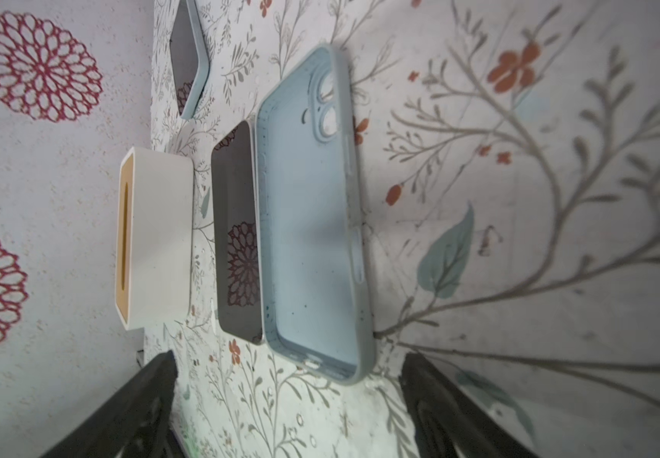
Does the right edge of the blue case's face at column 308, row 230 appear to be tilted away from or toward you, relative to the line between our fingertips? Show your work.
Normal (right, down, forward): x=-0.67, y=-0.01, z=-0.74
Line between the fingertips: x=0.99, y=0.01, z=0.15
Result: toward

